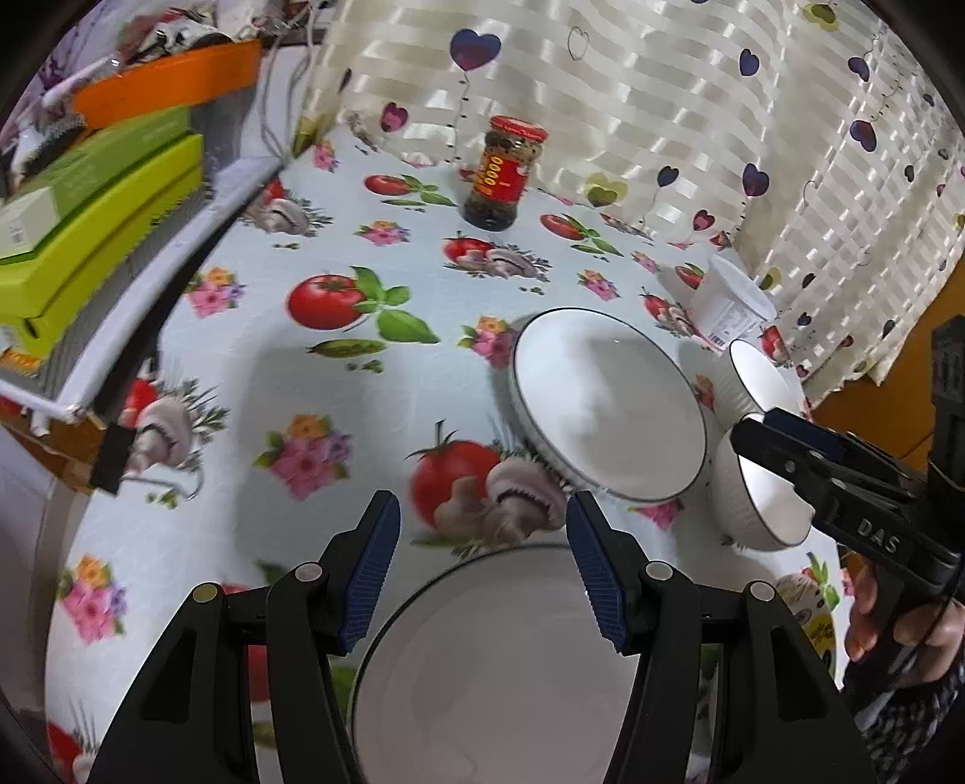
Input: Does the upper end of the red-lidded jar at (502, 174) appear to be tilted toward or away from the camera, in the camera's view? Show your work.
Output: Ends: upper (522, 120); lower (484, 229)
Axis, lower to upper (right, down, forward): [0.27, -0.60, -0.76]
Result: toward
